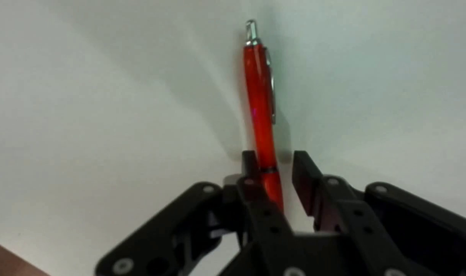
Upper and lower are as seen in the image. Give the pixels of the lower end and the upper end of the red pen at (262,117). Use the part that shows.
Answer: (273,212) and (251,19)
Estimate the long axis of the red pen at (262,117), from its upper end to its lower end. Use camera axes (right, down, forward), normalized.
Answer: [0.13, 0.98, 0.15]
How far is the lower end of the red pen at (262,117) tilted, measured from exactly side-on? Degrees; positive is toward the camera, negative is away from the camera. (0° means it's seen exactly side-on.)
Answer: -6
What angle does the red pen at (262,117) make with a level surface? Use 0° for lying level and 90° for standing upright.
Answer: 1°
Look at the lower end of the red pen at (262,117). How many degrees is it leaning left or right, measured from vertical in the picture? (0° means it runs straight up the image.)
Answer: right by 7°
